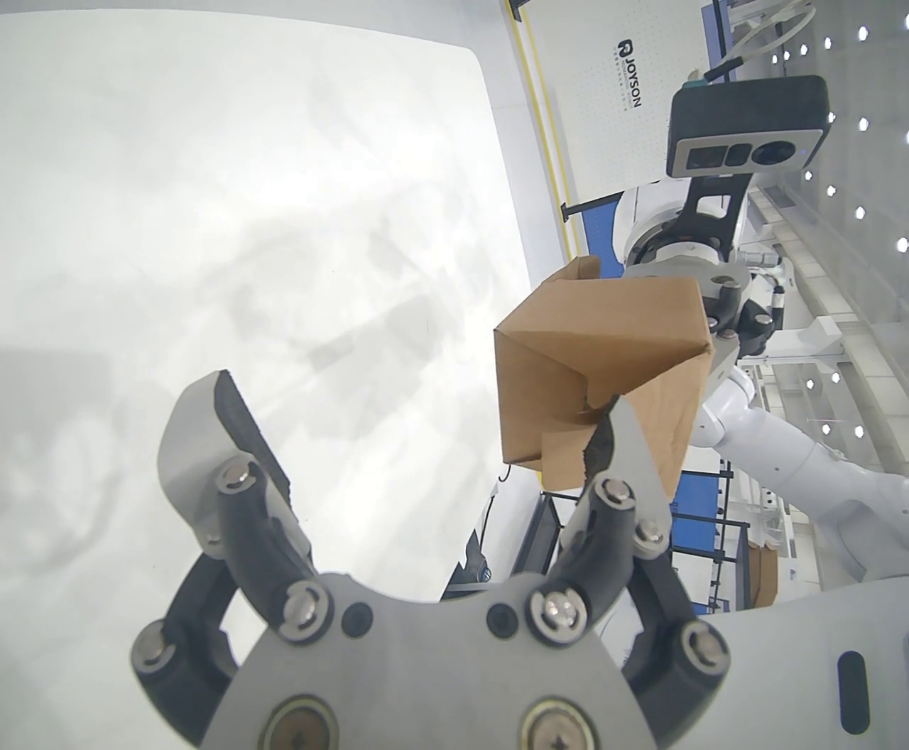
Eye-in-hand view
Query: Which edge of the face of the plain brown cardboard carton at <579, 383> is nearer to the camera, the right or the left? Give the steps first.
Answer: Normal (right, down, forward): [-0.46, 0.48, -0.74]
Result: right
